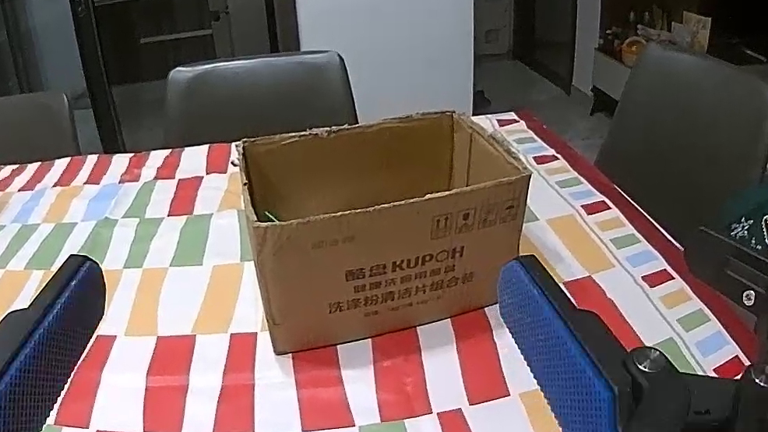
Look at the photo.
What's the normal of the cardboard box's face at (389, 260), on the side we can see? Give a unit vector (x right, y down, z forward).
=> x=0.30, y=0.57, z=-0.76
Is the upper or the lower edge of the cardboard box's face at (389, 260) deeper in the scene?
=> The lower edge
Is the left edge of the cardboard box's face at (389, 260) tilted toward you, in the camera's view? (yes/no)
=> Yes
